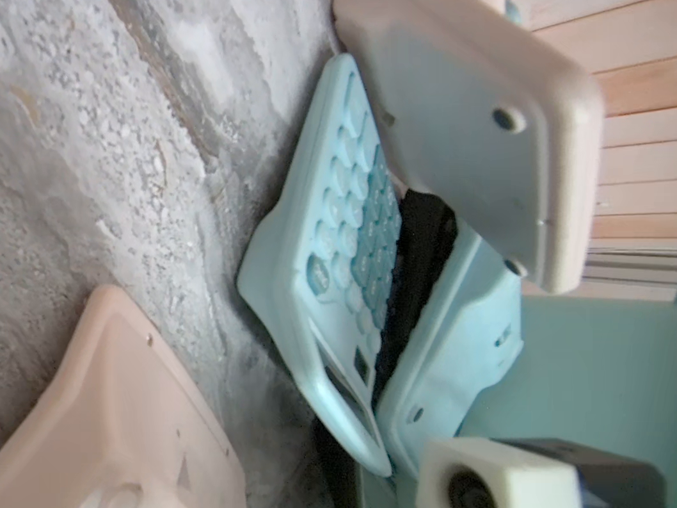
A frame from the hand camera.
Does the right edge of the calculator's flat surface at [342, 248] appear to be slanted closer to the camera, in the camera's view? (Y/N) N
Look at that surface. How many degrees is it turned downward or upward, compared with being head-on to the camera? 5 degrees upward
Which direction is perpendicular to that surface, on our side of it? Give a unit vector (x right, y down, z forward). (0.95, -0.02, -0.30)
